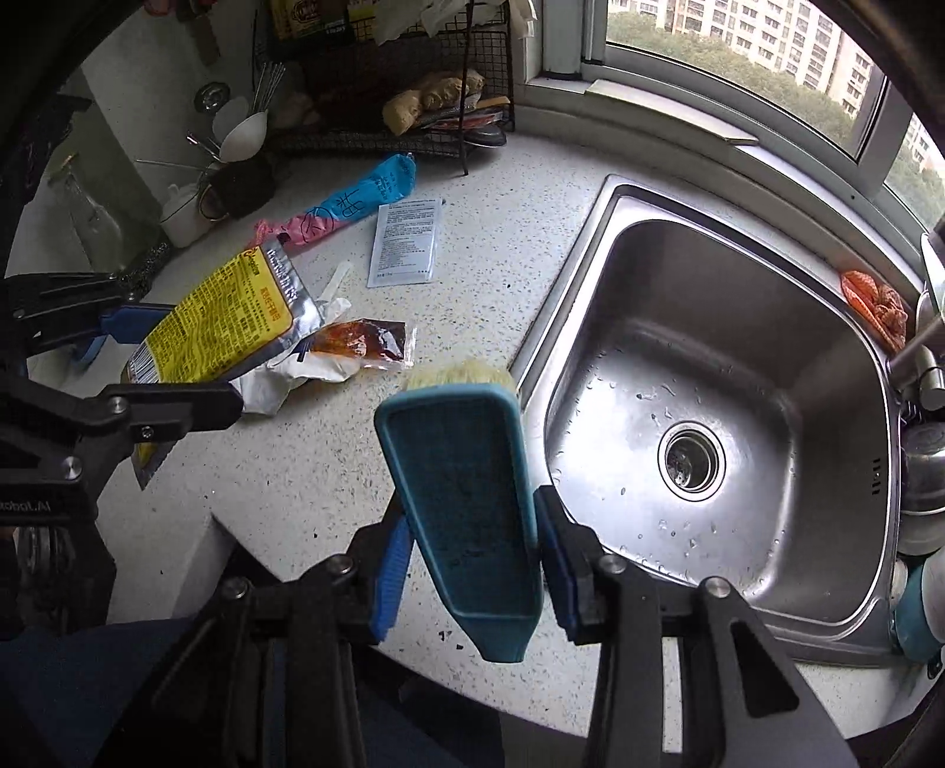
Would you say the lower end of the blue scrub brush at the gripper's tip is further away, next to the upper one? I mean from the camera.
yes
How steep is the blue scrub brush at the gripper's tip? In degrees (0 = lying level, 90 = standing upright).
40 degrees
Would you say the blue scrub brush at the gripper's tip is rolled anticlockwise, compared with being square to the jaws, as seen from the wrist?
yes
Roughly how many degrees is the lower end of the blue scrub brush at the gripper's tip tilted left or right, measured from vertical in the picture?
right by 13 degrees
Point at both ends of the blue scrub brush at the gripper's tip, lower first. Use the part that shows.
(x=509, y=663) and (x=442, y=365)
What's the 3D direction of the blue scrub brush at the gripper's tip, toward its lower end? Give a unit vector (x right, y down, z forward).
(0.18, 0.96, 0.23)
